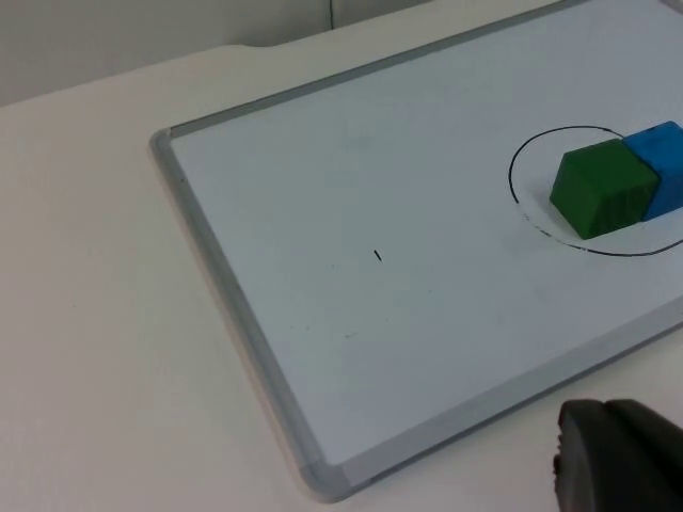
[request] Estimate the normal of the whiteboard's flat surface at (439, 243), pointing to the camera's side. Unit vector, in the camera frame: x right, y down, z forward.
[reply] x=-0.05, y=-0.66, z=-0.75
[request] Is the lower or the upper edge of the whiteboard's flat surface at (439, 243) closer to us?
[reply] the lower edge
